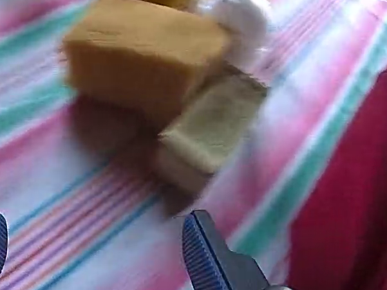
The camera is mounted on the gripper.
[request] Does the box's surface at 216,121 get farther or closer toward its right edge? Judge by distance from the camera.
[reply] Farther
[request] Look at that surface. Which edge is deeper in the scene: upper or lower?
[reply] The upper edge
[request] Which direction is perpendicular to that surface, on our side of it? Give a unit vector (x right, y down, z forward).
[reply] x=0.32, y=-0.50, z=-0.81
